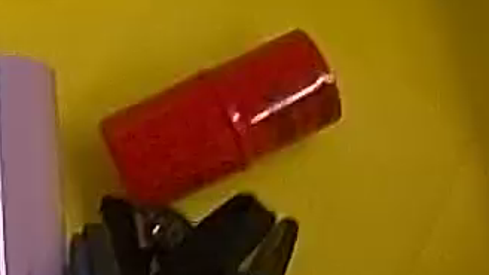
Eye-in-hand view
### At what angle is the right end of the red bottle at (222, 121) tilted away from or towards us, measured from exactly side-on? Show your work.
Ends: right (331, 69); left (112, 171)
Axis, left to right (right, down, forward): [0.90, -0.41, 0.15]
Result: Away by 8°.

